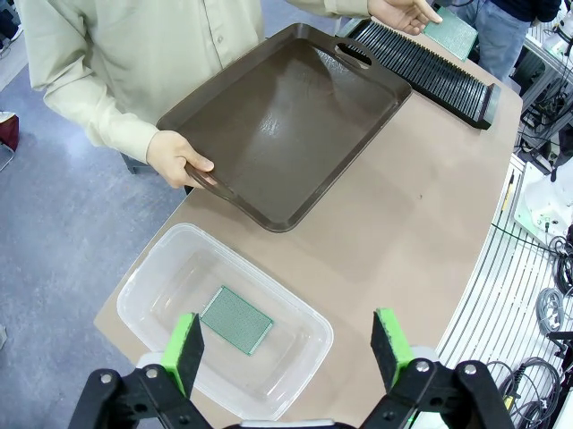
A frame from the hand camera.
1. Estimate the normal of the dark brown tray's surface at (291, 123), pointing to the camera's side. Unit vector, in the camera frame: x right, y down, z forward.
[-0.01, -0.38, -0.93]
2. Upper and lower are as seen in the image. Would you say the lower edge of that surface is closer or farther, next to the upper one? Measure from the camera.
Closer
